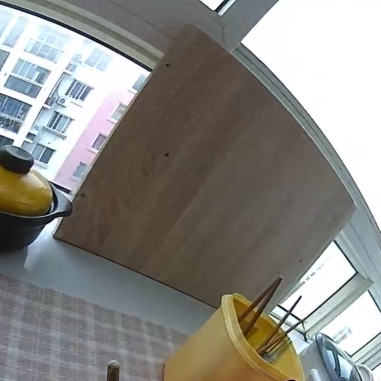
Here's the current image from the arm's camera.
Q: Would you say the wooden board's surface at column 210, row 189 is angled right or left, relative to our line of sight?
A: Right
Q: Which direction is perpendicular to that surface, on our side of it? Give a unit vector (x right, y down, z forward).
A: x=0.38, y=0.34, z=-0.86
